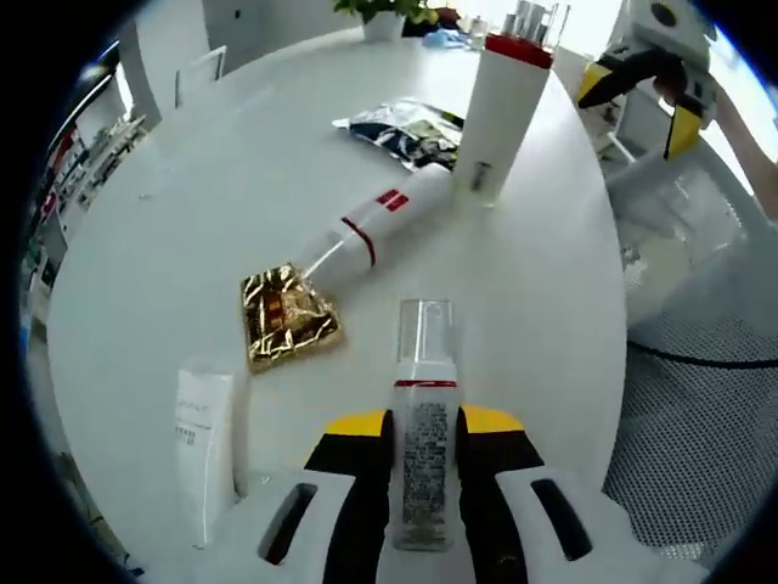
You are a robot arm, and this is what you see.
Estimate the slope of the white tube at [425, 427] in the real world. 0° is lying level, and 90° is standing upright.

7 degrees

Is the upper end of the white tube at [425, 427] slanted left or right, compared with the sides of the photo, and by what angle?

2 degrees right

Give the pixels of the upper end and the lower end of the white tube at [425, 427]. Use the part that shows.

[429, 300] and [418, 550]

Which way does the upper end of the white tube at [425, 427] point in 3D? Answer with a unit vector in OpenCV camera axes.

(0.10, -0.84, 0.53)

